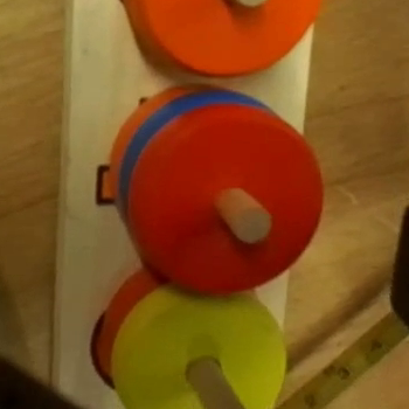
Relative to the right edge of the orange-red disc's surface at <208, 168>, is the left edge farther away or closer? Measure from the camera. Closer.
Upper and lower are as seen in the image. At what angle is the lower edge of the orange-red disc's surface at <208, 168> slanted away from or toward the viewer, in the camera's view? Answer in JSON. {"direction": "away", "degrees": 12}
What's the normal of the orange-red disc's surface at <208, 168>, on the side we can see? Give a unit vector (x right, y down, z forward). (0.22, 0.24, -0.95)
